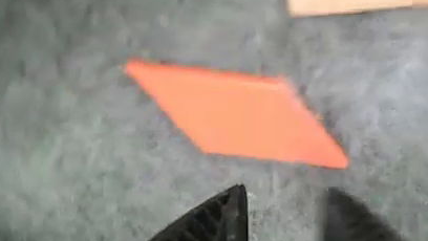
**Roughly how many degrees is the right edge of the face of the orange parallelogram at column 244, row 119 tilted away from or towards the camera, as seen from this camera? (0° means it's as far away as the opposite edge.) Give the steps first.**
Normal (right, down, forward): (-0.13, 0.43, -0.89)
Result: towards the camera by 5 deg

